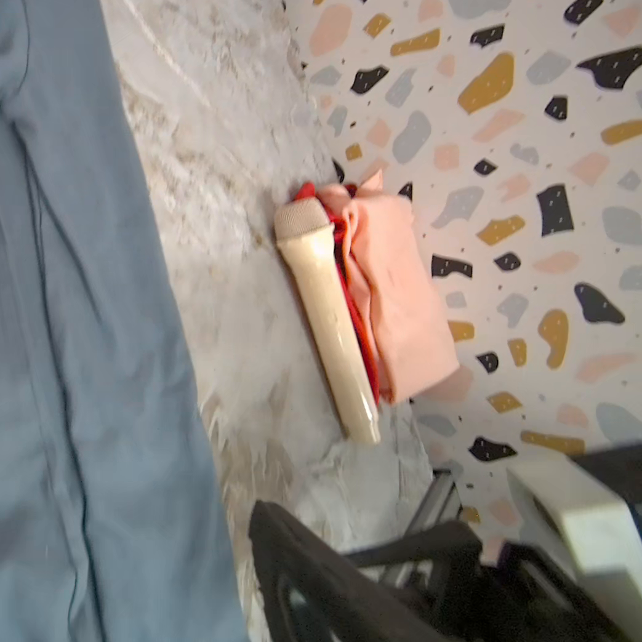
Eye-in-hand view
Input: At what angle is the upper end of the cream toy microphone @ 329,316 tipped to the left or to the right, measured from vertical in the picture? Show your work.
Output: Ends: upper 293,201; lower 369,444
Result: 18 degrees left
